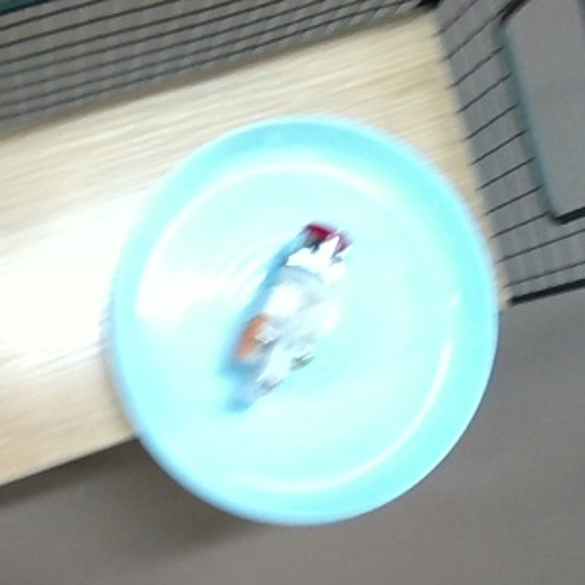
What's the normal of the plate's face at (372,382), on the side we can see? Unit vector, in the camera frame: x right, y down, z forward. (0.36, -0.11, -0.93)
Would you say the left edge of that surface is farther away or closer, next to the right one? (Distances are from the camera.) closer
